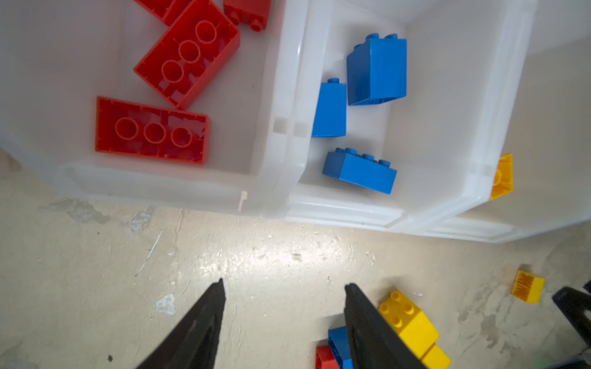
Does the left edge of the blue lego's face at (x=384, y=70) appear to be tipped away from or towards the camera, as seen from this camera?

Towards the camera.

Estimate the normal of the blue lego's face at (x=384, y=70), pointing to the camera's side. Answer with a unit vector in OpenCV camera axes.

(0.27, 0.15, -0.95)

